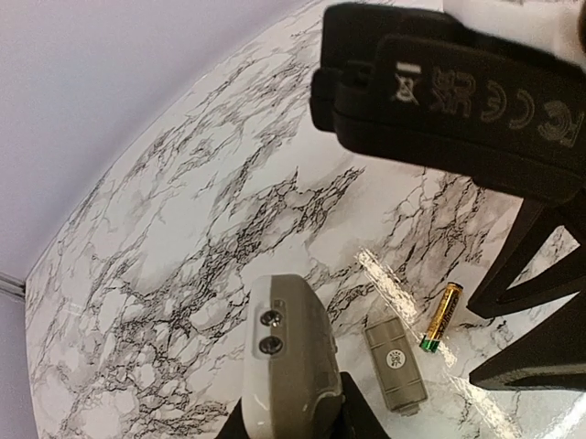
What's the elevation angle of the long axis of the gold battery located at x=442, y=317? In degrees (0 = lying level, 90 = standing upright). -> 2°
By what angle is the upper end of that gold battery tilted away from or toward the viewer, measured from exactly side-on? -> away from the viewer by 7°
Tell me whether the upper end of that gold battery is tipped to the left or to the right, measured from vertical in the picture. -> to the right
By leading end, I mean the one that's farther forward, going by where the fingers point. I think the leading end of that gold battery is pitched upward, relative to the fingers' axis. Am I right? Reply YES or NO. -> YES
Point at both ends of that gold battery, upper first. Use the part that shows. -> x=457, y=284 and x=425, y=350
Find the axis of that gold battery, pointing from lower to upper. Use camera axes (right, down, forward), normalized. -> (0.48, -0.86, 0.18)
